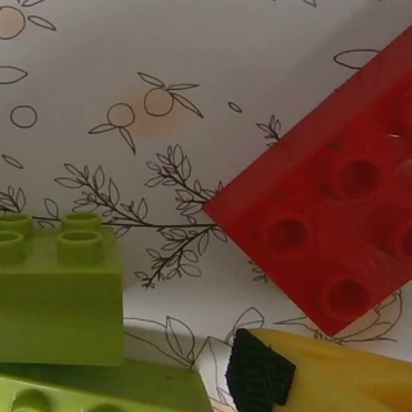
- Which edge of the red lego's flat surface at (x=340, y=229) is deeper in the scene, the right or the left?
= The right edge.
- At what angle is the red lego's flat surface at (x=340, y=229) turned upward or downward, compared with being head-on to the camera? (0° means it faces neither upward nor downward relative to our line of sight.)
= Downward by 13°.
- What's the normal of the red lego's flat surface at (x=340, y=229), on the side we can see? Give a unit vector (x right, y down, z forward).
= x=0.15, y=0.18, z=-0.97
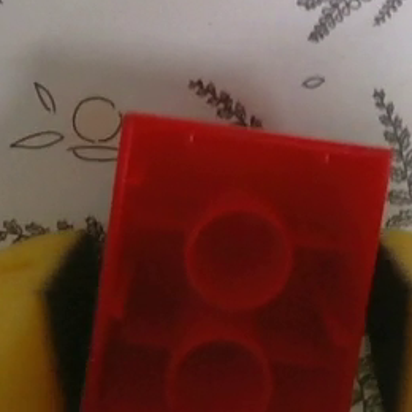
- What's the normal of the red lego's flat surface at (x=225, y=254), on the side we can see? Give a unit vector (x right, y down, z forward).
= x=0.05, y=0.33, z=-0.94
